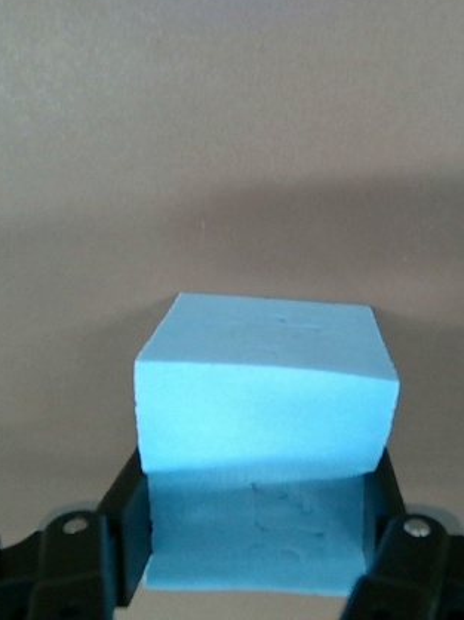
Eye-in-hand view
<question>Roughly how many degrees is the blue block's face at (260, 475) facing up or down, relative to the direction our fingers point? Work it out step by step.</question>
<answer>Normal (right, down, forward): x=-0.09, y=0.29, z=-0.95
Fingers: x=0.11, y=-0.19, z=0.98
Result: down by 6°</answer>
